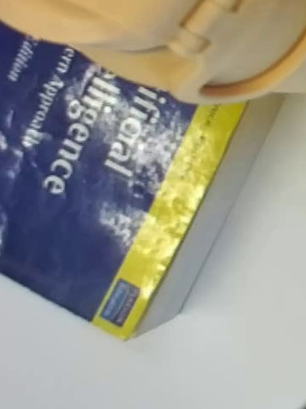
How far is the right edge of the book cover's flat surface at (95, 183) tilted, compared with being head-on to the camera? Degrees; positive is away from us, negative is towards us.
-37
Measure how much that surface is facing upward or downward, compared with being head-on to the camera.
6° down
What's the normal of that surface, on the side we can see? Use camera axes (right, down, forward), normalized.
[-0.55, 0.12, -0.82]
